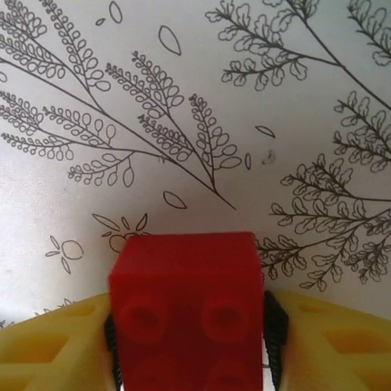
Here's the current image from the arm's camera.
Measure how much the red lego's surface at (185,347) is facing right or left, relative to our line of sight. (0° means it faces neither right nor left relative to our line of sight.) 6 deg left
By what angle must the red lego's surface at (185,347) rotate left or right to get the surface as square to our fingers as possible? turn it 4 deg right
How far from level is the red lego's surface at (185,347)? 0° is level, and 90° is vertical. 2 deg
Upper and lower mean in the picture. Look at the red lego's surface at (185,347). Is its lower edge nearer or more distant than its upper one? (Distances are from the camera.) more distant
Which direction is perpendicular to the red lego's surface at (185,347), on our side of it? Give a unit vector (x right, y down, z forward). (-0.05, 0.28, -0.96)
